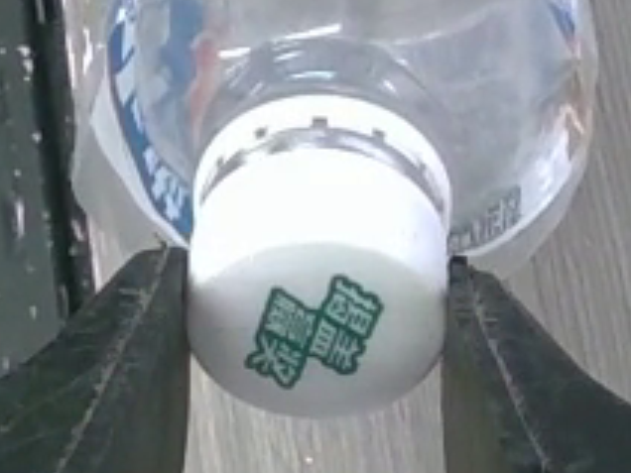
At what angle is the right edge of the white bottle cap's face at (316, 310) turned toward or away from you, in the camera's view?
4 degrees toward
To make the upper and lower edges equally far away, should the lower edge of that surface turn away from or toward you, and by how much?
turn it 37 degrees toward me
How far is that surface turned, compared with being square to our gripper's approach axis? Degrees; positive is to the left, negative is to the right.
2
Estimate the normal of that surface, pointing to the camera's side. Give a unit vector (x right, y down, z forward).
[-0.06, 0.55, -0.83]
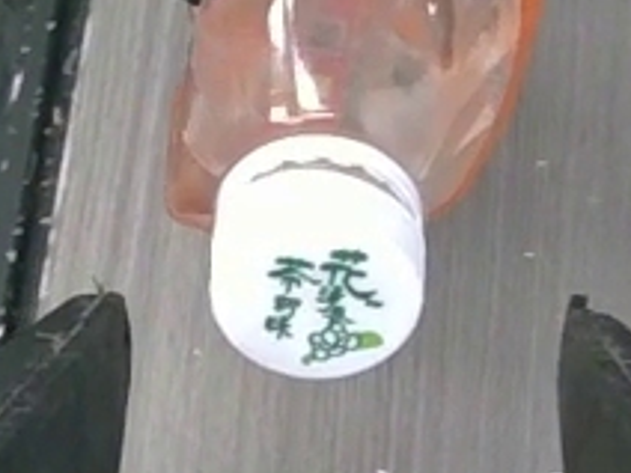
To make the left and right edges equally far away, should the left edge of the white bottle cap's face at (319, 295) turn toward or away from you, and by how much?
turn it 2 degrees away from me
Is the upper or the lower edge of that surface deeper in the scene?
lower
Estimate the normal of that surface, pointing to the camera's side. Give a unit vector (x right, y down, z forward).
[0.02, 0.61, -0.79]
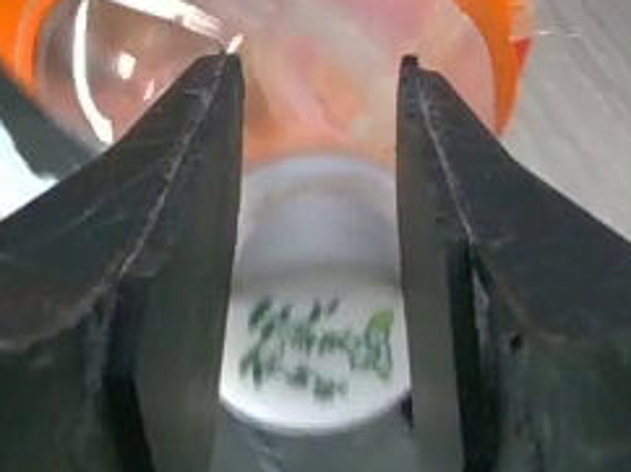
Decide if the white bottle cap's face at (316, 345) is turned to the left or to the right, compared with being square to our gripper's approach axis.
right
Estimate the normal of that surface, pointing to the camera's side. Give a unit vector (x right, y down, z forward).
[0.14, 0.57, -0.81]
